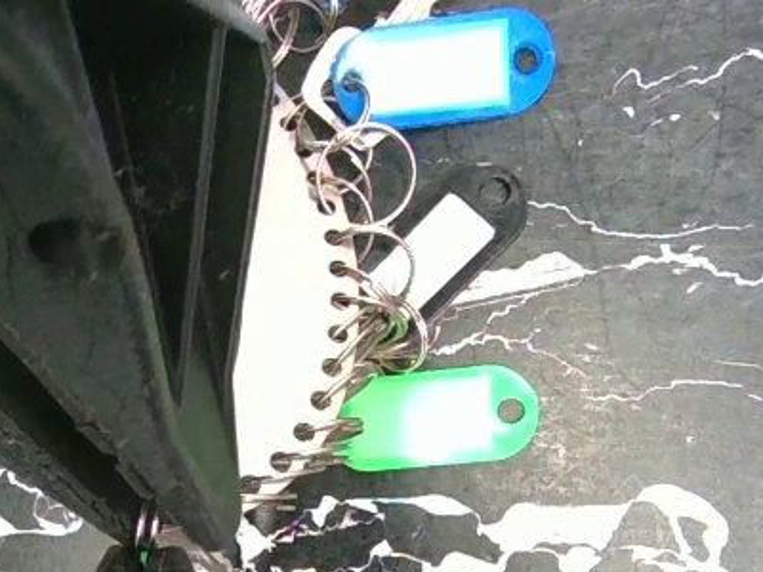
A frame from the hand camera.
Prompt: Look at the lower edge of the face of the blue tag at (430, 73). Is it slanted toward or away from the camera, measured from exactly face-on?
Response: Toward

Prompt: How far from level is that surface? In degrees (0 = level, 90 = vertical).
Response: 3 degrees

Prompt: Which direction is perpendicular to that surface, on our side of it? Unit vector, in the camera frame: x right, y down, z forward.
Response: x=-0.03, y=-0.09, z=-1.00

